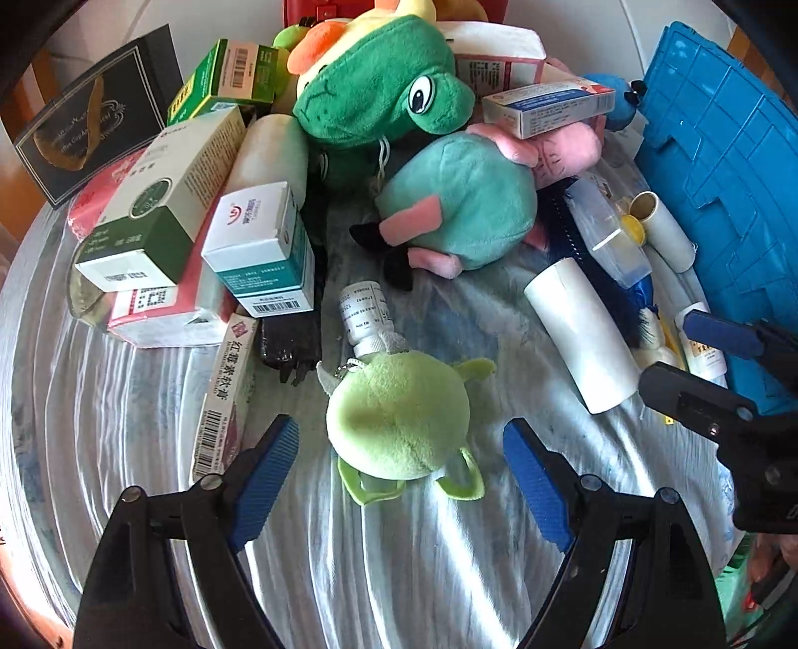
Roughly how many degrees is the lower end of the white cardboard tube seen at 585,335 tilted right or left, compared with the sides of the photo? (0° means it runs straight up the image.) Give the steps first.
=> Ends: lower 619,403; upper 545,269
Result: 29° right.
